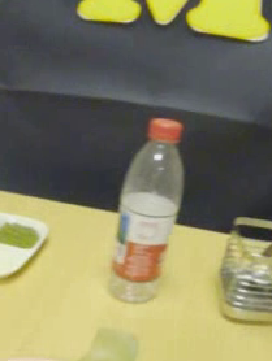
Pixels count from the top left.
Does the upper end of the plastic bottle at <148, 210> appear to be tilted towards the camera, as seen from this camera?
Yes
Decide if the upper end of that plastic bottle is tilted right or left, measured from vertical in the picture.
Right
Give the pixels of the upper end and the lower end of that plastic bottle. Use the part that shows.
<169, 119> and <128, 301>
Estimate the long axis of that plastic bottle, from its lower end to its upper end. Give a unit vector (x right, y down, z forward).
(0.17, -0.96, -0.23)
